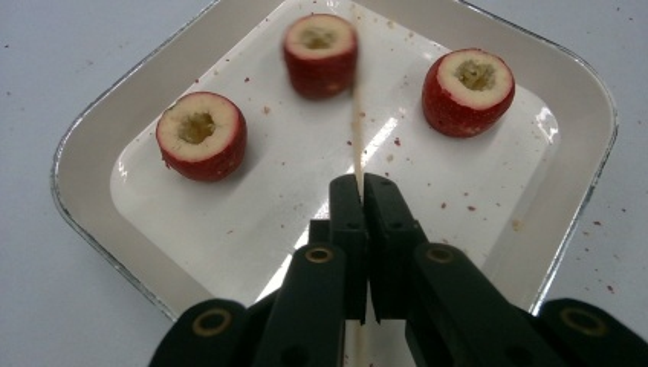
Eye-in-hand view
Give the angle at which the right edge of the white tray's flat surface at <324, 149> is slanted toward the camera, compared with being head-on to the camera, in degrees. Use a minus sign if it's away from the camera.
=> 1
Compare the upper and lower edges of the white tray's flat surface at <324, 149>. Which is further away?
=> The upper edge
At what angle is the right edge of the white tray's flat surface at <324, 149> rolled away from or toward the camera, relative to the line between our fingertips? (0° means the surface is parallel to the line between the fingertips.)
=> Toward the camera by 1 degree
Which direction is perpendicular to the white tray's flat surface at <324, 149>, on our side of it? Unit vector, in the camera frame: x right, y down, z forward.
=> (-0.01, -0.38, -0.92)
